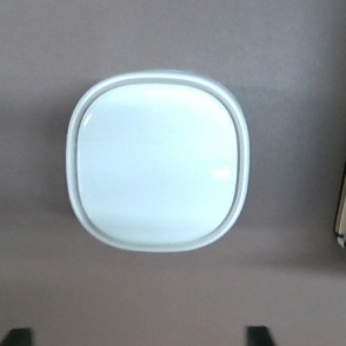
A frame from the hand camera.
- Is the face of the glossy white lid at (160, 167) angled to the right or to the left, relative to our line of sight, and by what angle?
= 1 deg right
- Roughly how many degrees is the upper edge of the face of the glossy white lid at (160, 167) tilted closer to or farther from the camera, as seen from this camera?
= 7 deg closer
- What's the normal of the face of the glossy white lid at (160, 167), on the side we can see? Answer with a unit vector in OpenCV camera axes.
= x=0.04, y=0.14, z=-0.99
